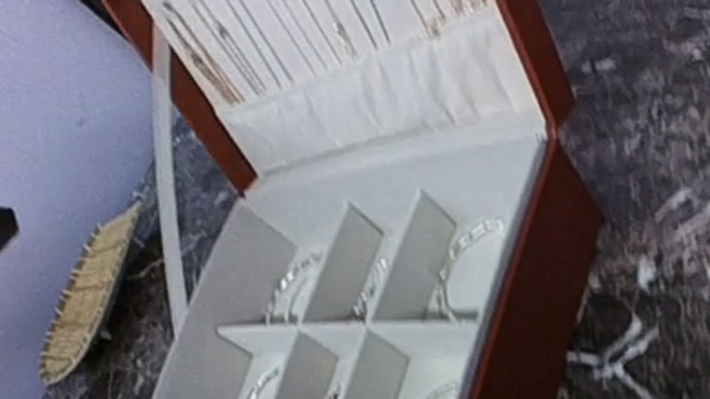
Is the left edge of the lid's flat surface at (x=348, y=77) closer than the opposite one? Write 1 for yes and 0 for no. 0
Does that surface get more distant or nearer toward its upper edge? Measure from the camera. nearer
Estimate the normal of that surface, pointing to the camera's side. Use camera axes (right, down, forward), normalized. x=-0.53, y=0.57, z=-0.63
